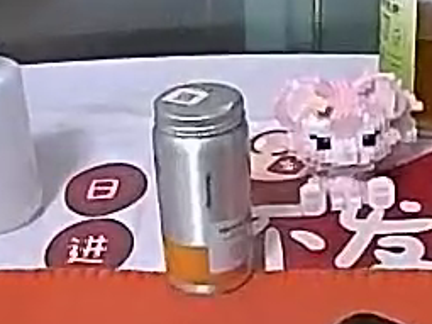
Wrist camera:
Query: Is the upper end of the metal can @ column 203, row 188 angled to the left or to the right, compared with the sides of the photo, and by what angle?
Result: 4 deg left
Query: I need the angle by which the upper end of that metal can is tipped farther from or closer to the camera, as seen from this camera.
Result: 25 deg closer
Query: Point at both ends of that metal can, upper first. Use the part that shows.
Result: column 196, row 84 and column 211, row 293
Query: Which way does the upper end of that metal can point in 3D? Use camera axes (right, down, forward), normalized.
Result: [-0.06, -0.92, -0.39]
